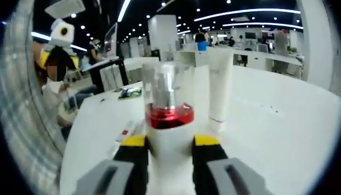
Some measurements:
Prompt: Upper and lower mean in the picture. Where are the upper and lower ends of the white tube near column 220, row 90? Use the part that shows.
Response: column 221, row 47 and column 215, row 132

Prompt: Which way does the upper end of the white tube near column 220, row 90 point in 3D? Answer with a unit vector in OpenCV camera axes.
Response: x=-0.09, y=-0.91, z=-0.41

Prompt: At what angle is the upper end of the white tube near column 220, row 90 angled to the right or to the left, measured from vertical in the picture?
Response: Right by 4 degrees

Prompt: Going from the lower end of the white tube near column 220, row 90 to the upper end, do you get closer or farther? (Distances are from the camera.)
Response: Closer

